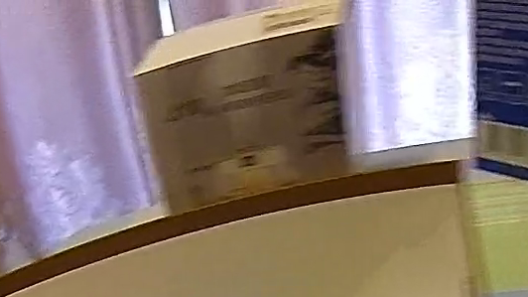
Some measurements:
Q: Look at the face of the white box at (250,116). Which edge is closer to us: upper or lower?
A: upper
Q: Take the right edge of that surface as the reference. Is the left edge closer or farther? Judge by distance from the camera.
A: farther
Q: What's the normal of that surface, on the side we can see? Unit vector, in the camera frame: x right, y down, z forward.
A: (-0.15, 0.36, -0.92)
